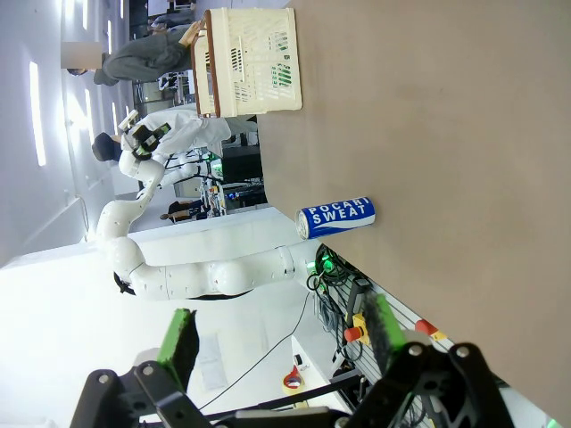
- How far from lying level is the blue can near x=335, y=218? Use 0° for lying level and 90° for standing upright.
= 87°
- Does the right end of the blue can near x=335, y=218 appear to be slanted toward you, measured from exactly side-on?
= no
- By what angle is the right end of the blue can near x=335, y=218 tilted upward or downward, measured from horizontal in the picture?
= 13° up
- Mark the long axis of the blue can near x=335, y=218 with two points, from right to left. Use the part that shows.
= x=374, y=208 and x=296, y=227
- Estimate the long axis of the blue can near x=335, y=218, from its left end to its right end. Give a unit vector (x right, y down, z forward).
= (0.94, -0.21, 0.26)
